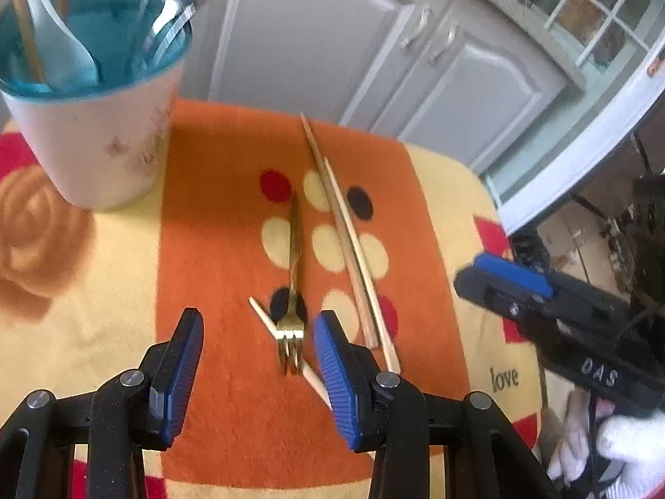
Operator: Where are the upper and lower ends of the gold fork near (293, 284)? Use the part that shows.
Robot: (296, 193) and (288, 374)
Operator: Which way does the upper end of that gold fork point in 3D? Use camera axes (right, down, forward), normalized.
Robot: x=-0.03, y=-0.86, z=0.51
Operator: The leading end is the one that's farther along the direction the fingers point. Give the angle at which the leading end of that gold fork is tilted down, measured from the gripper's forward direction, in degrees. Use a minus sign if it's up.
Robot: -43
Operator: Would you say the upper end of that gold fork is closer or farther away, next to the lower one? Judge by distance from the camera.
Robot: Farther away
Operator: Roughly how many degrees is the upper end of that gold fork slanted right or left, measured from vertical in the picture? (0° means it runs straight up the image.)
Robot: Right by 3°
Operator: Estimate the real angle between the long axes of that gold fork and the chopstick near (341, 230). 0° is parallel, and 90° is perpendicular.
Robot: 16°
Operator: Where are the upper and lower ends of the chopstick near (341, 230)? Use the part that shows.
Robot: (301, 113) and (373, 348)
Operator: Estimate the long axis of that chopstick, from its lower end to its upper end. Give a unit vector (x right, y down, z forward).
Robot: x=-0.25, y=-0.90, z=0.36
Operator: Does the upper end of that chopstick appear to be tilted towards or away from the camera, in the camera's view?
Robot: Away
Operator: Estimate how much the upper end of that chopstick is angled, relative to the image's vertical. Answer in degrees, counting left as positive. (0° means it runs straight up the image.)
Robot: 17
